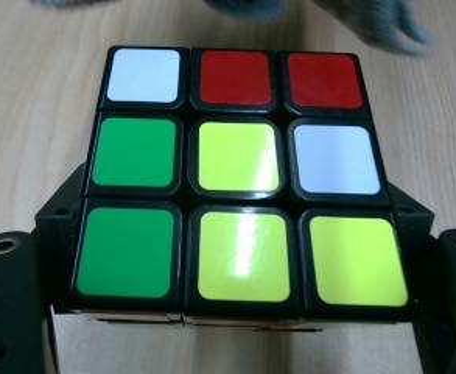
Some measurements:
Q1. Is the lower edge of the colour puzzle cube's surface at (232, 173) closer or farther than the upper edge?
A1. Closer.

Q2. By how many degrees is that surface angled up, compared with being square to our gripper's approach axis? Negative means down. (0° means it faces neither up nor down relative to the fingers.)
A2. 41

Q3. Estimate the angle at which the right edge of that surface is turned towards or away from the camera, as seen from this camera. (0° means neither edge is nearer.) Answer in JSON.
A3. {"direction": "away", "degrees": 5}

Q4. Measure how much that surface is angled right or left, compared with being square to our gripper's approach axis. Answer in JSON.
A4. {"direction": "left", "degrees": 1}

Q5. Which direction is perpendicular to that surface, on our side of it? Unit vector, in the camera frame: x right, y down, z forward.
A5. [0.07, -0.40, -0.91]

